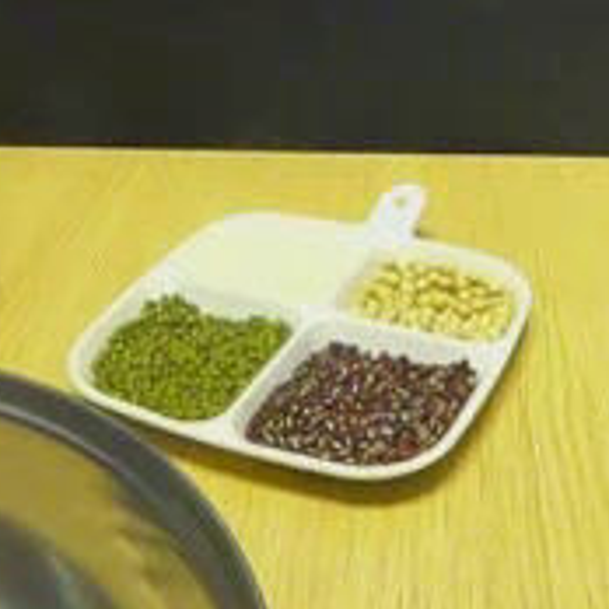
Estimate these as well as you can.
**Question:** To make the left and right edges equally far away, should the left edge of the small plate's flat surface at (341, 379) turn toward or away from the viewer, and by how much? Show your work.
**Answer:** Normal (right, down, forward): (-0.06, -0.80, -0.60)
Result: turn it toward the viewer by 4°

